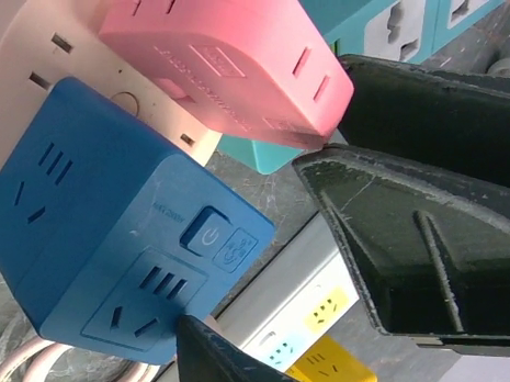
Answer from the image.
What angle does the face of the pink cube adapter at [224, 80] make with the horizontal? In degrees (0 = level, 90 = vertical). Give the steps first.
Normal (right, down, forward): x=-0.46, y=0.87, z=-0.21
Up: x=0.67, y=0.46, z=-0.59
Result: 78 degrees
